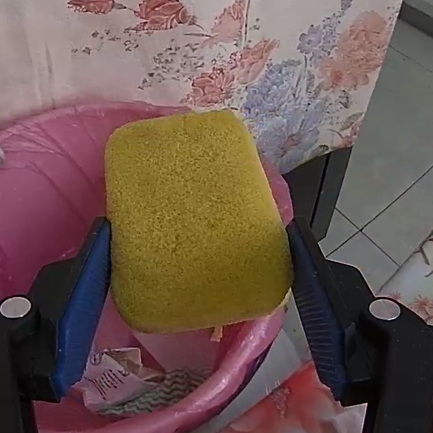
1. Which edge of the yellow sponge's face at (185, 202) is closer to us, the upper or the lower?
The lower edge.
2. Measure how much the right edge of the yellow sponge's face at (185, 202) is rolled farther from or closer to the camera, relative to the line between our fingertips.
Closer to the camera by 3 degrees.
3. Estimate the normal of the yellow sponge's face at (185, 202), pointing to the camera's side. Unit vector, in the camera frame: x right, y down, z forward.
(-0.01, -0.42, -0.91)
